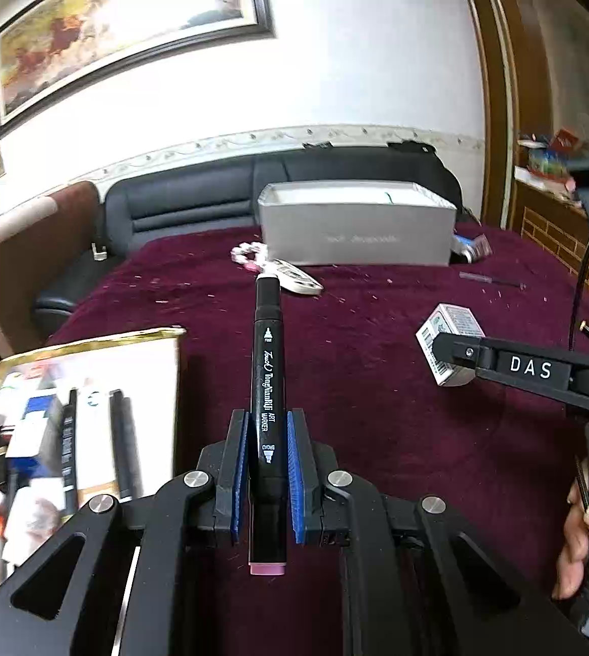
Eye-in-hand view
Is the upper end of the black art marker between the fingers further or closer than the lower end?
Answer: further
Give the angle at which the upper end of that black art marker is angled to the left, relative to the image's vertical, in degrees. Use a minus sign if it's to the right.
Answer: -1
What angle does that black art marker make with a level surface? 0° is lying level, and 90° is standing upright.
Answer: 16°
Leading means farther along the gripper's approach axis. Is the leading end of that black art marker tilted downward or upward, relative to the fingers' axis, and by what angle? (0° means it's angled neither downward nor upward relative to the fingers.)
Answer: 40° up
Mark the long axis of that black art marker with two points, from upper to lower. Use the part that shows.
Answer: (270, 274) and (266, 575)
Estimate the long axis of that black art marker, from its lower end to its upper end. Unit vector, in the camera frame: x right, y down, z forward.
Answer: [-0.04, -0.79, 0.61]
